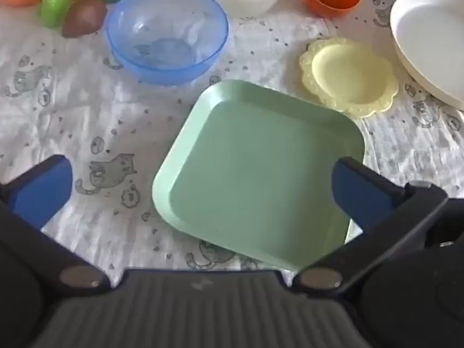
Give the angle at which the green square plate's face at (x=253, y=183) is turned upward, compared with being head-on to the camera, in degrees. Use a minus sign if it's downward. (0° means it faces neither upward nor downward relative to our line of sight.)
26
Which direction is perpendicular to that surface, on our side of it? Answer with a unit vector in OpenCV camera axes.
[0.06, -0.46, -0.89]
